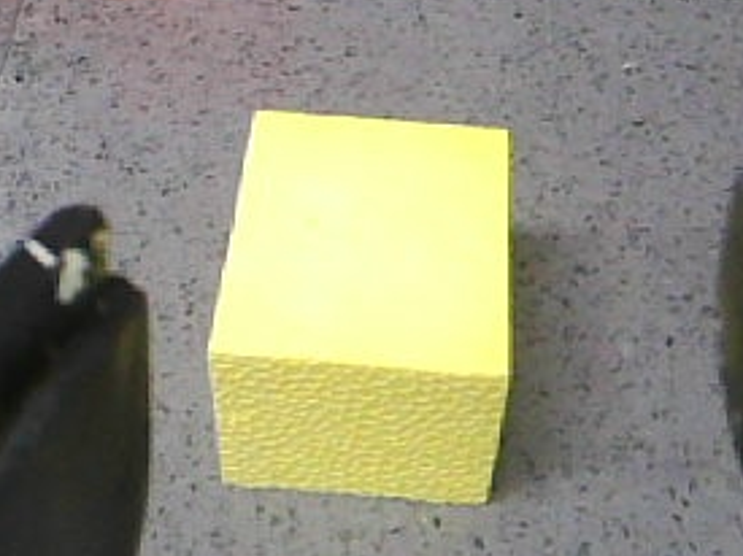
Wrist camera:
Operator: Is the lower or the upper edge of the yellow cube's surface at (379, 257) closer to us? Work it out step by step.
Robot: Normal (right, down, forward): [0.02, -0.53, -0.85]
Result: Lower.
